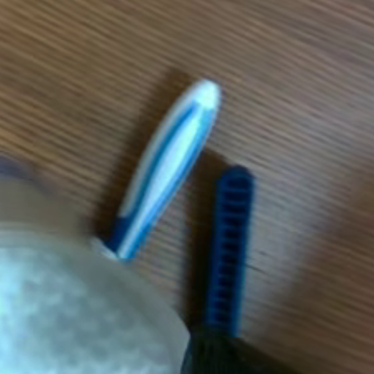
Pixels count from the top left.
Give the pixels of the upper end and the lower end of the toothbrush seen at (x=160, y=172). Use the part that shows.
(x=210, y=82) and (x=113, y=257)

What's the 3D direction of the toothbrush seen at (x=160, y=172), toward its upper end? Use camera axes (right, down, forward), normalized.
(0.47, -0.88, -0.10)

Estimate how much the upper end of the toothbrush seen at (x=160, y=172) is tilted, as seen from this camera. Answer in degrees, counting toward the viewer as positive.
6

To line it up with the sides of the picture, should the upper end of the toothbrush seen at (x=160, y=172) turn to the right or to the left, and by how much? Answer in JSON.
{"turn": "left", "degrees": 29}

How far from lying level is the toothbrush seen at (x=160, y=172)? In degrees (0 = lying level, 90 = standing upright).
1 deg

